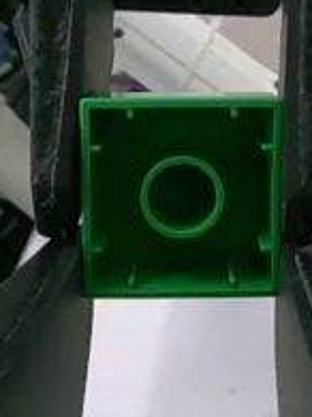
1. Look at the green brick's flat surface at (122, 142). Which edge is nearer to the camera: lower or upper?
the upper edge
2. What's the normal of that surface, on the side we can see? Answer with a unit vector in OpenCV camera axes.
(0.03, 0.26, -0.97)
